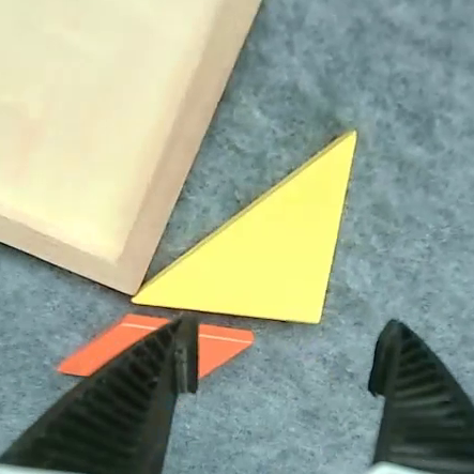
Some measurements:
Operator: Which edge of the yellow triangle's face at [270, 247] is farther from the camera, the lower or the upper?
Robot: the lower edge
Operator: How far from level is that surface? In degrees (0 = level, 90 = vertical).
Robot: 3°
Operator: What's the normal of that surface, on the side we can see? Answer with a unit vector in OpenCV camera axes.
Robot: x=-0.01, y=0.28, z=-0.96
